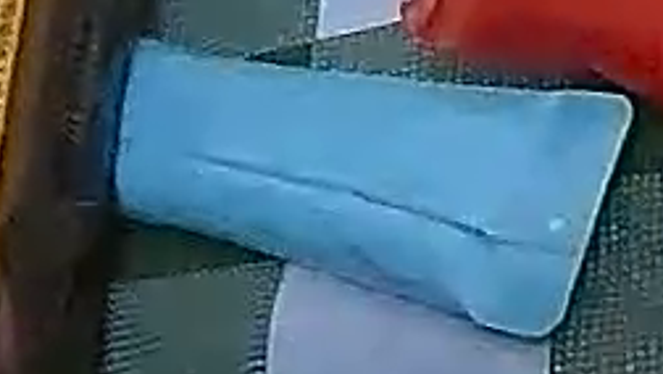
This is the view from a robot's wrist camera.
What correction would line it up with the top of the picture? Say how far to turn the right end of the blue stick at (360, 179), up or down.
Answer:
Turn it up by 14 deg.
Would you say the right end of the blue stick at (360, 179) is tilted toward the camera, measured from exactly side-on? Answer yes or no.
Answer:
Yes.
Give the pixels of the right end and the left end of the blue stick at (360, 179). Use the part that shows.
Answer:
(609, 238) and (115, 115)
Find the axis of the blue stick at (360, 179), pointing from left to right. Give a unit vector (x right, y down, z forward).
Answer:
(0.74, 0.17, -0.65)
